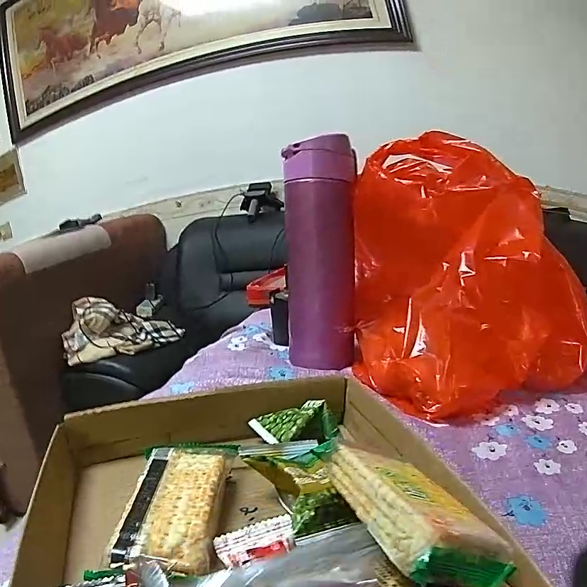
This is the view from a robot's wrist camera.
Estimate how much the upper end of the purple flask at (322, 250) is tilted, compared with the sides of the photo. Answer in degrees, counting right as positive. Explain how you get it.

Ends: upper (318, 133); lower (321, 369)
Result: -1

